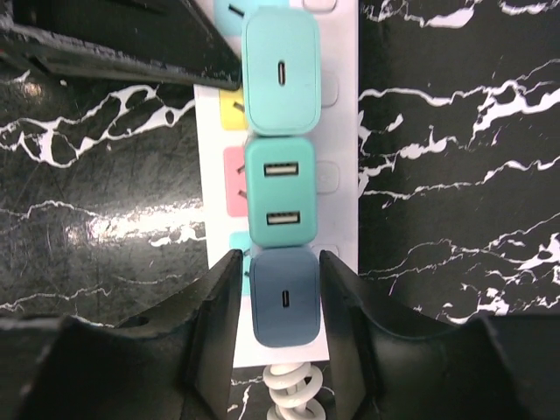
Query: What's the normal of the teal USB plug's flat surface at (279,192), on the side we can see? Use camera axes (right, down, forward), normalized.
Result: (0.15, 0.15, -0.98)
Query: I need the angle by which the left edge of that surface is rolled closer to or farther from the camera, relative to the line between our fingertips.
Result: 9° closer to the camera
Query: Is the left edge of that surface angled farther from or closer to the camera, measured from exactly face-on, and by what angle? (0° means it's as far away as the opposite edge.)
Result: 9° closer to the camera
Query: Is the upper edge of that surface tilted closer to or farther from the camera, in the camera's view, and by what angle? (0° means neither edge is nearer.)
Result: 6° closer to the camera
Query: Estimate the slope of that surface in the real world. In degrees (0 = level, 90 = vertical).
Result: 5°
